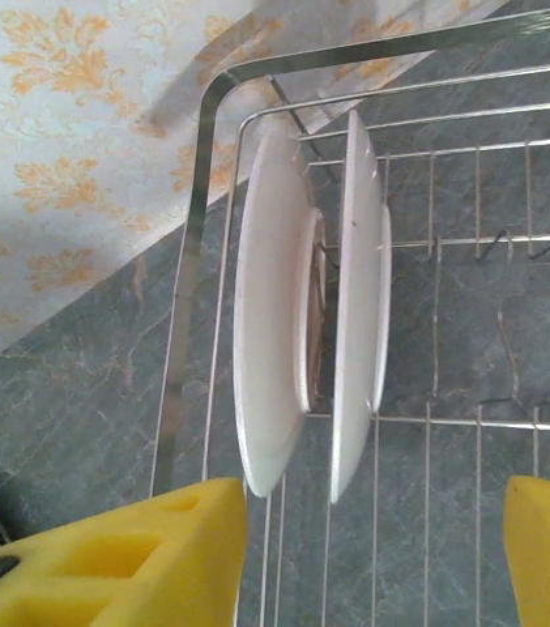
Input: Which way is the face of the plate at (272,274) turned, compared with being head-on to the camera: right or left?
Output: Right
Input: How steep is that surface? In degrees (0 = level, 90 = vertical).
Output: 90°
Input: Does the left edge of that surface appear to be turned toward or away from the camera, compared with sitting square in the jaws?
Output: Toward
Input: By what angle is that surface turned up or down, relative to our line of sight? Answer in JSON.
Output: {"direction": "down", "degrees": 2}
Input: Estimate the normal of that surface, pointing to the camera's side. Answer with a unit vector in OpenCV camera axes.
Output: [0.88, 0.04, -0.47]
